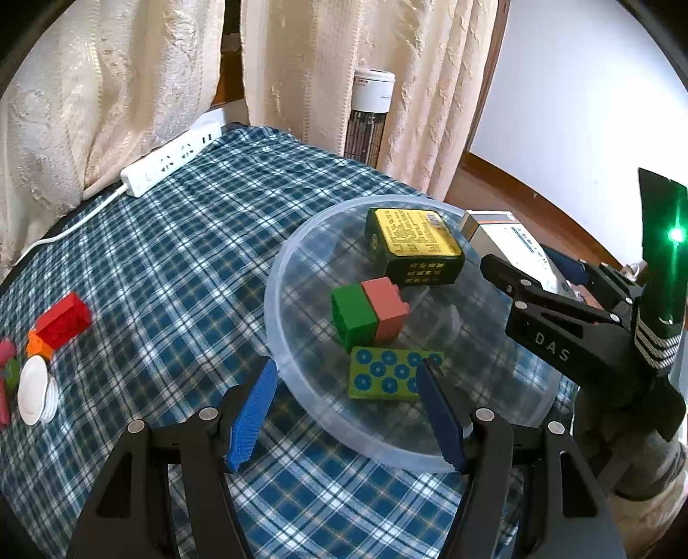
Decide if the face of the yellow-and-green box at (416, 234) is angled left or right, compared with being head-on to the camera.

right

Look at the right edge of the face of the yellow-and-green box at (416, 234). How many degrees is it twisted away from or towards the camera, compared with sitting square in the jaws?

7° away

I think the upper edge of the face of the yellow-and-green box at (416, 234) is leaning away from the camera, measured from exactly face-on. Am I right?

yes

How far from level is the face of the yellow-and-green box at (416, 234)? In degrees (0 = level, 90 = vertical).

3°

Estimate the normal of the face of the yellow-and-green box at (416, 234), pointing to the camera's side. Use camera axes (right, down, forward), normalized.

(0.14, -0.62, -0.77)

